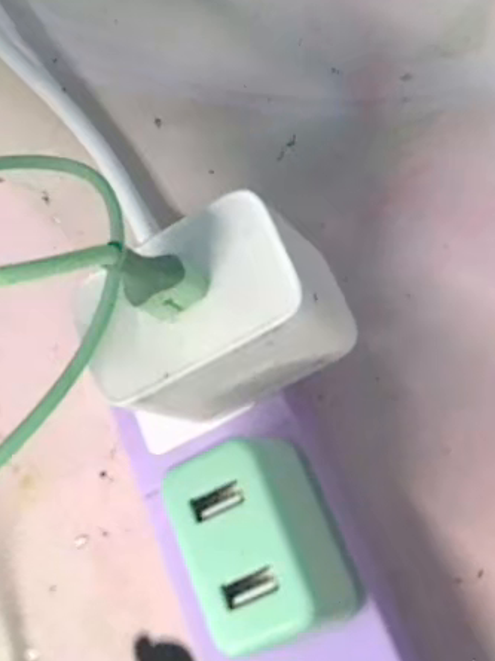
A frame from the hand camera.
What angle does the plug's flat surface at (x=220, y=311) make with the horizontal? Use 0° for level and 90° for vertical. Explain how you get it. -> Normal (right, down, forward): [-0.31, -0.09, -0.95]
Up: [-0.28, -0.16, -0.95]
Result: 5°
